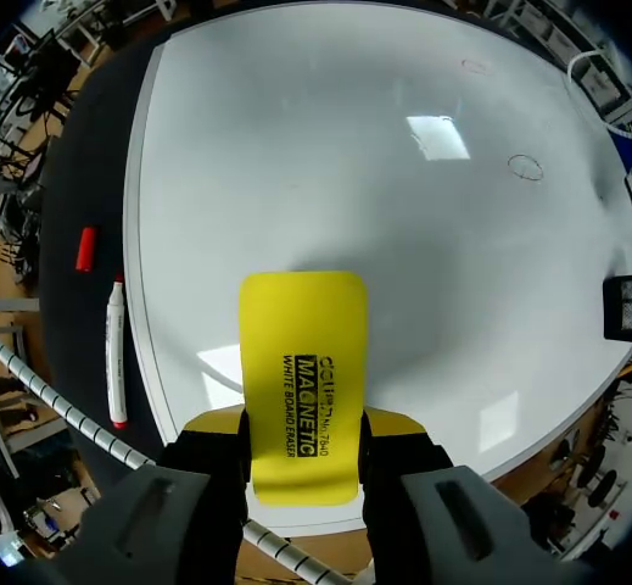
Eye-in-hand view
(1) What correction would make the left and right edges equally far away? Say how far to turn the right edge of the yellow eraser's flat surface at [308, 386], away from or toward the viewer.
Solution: Turn it toward the viewer by 2°
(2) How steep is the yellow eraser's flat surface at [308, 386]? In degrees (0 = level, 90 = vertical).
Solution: 4°
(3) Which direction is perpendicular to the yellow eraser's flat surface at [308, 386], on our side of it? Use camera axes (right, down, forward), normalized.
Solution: x=0.06, y=-0.09, z=-0.99
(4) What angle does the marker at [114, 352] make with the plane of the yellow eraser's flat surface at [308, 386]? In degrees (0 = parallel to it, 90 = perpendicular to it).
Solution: 2°
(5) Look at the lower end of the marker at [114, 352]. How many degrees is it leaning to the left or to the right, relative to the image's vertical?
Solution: To the right by 1°
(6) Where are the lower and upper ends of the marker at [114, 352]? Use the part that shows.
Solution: [120, 428] and [118, 275]
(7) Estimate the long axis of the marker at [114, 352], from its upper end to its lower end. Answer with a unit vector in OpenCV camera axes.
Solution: x=-0.11, y=0.99, z=-0.06
